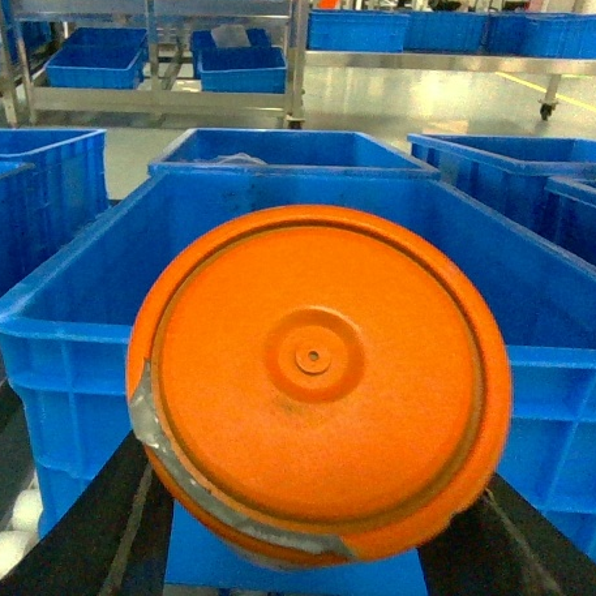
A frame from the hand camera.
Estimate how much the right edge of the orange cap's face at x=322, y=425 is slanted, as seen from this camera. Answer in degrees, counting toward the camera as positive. -7
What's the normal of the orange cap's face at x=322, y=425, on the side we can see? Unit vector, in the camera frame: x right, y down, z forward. (0.08, -0.21, -0.98)
